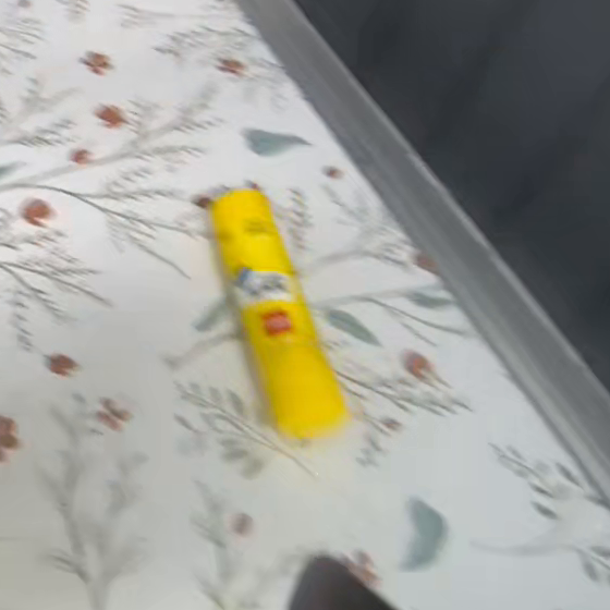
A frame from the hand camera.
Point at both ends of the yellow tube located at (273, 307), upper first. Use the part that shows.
(233, 190) and (316, 435)
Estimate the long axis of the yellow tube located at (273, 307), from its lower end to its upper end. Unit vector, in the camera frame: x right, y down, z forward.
x=-0.28, y=-0.86, z=0.43
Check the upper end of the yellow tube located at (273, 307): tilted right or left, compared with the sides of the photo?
Left.
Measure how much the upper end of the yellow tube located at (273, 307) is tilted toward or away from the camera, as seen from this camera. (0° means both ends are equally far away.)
Away by 27 degrees.
